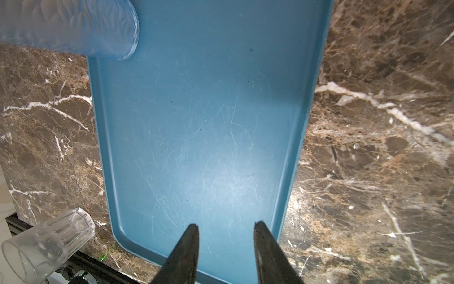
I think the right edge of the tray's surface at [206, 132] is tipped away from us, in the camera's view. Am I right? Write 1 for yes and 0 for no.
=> 0
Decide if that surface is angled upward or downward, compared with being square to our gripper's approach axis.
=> up
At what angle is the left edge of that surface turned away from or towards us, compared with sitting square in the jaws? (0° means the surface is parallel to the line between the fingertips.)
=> away by 17 deg
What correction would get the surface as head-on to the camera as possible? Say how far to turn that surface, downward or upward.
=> turn it up by 14 deg
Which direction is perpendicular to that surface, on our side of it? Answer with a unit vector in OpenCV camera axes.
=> x=-0.28, y=0.27, z=-0.92
